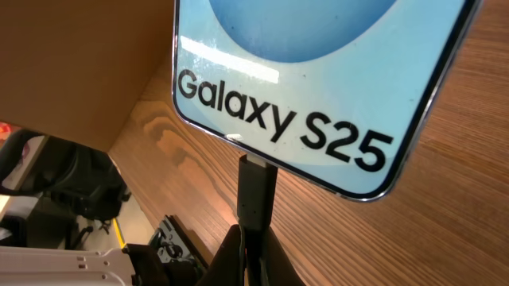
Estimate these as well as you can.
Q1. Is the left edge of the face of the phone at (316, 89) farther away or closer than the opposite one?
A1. farther away

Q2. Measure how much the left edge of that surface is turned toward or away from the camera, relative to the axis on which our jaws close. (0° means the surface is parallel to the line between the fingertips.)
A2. away from the camera by 32 deg

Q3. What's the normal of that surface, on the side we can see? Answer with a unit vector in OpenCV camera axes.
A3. (-0.53, 0.19, -0.83)

